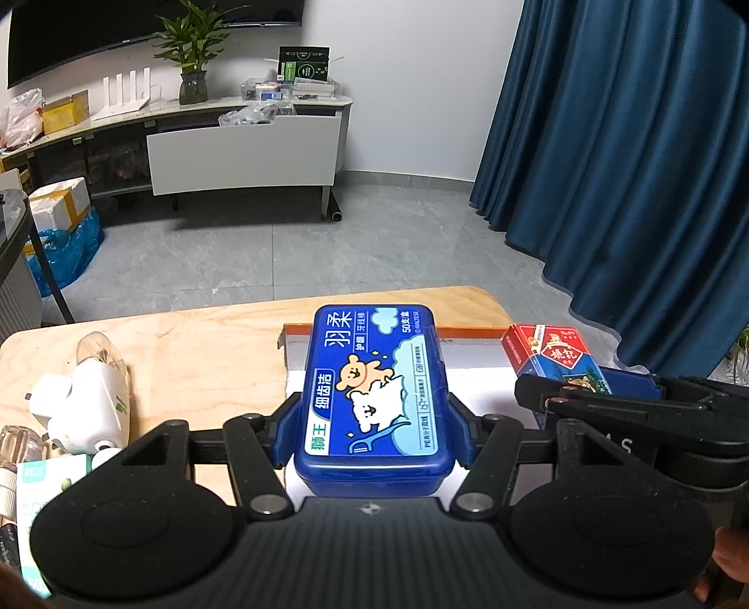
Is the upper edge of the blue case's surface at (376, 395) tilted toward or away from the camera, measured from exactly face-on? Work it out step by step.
Normal (right, down, forward): (0.00, -0.75, -0.66)
Result: Away.

